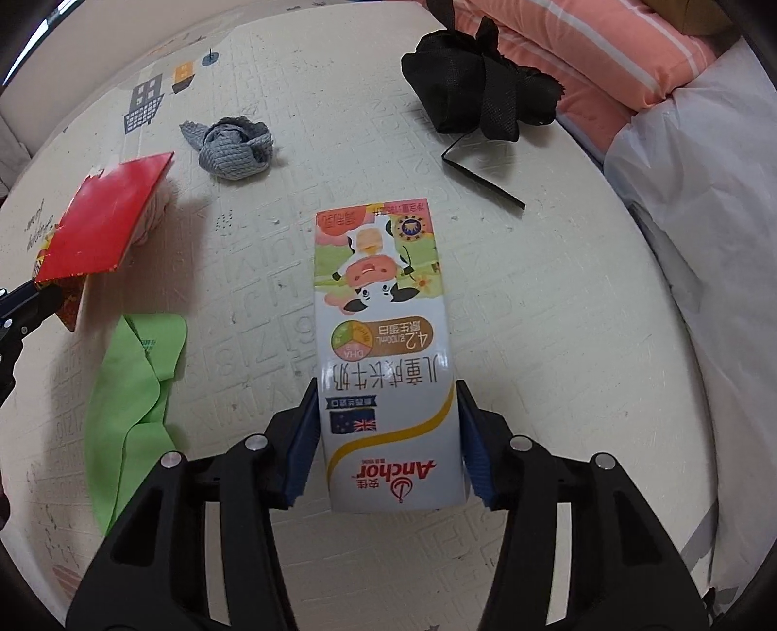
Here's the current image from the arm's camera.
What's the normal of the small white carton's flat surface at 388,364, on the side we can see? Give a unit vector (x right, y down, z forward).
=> [-0.05, -0.25, -0.97]
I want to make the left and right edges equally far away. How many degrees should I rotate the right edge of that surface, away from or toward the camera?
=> turn it 3° away from the camera
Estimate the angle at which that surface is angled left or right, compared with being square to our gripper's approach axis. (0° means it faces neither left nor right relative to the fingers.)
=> 4° left
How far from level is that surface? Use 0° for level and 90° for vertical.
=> 6°
